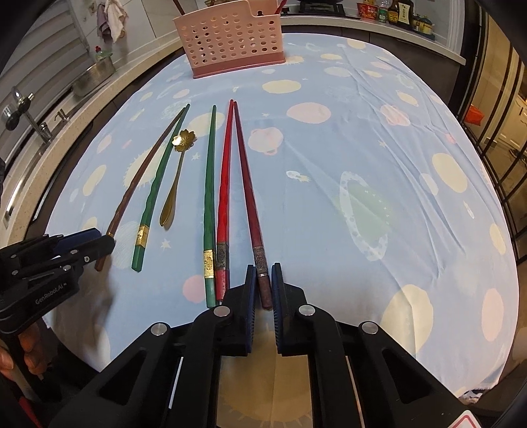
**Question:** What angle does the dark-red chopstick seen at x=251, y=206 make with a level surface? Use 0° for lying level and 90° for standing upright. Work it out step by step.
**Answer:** Ends: upper x=235, y=102; lower x=269, y=310
Axis, lower to upper (right, down, forward): (-0.17, -0.84, 0.52)
Up: (-0.14, -0.49, -0.86)
Result: 1 deg.

